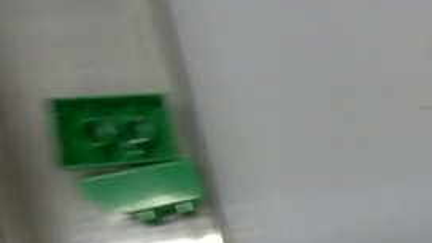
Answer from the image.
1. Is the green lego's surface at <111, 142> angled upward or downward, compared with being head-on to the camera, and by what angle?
13 degrees up.
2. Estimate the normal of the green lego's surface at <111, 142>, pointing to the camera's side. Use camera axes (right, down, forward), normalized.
x=0.04, y=-0.26, z=-0.96
